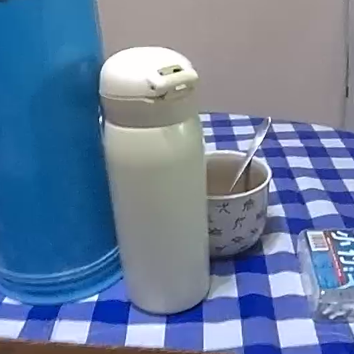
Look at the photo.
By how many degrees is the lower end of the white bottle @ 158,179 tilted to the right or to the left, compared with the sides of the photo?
right by 5°
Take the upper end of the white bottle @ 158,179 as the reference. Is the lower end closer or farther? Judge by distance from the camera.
farther
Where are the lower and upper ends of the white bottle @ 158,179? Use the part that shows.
169,313 and 145,46
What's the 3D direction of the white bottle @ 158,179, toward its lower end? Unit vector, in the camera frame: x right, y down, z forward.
x=0.06, y=0.90, z=0.43
